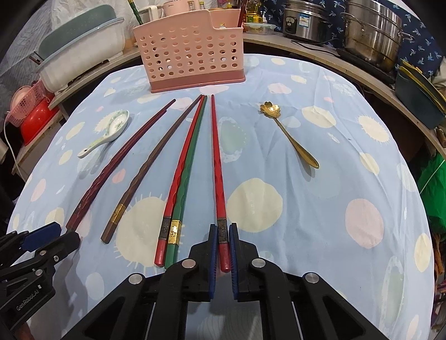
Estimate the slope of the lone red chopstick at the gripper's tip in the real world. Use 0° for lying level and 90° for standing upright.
3°
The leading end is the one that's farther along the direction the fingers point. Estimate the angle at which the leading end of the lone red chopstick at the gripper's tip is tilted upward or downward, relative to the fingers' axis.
upward by 40°
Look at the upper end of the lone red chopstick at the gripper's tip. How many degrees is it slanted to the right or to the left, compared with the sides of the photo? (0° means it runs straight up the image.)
to the left by 5°
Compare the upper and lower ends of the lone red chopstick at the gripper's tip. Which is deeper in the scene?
the upper end
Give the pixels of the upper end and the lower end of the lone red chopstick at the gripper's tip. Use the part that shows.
(212, 94) and (226, 272)
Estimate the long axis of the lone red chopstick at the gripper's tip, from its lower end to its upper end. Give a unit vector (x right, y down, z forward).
[-0.08, -0.75, 0.66]
